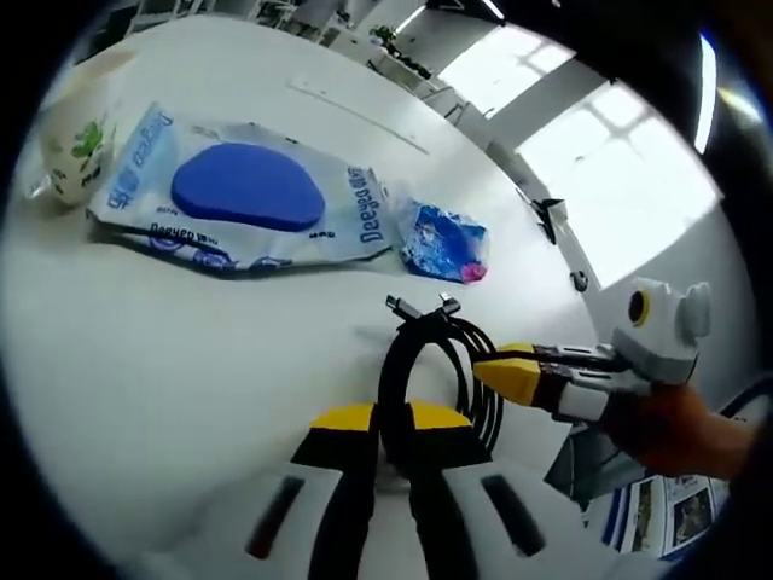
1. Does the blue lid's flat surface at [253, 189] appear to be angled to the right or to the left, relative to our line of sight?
right
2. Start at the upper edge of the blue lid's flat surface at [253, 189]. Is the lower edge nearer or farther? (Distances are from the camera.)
nearer
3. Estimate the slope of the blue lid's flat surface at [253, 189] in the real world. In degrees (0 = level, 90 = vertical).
3°
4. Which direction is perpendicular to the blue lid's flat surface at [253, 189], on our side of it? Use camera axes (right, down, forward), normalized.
[0.61, -0.40, -0.68]
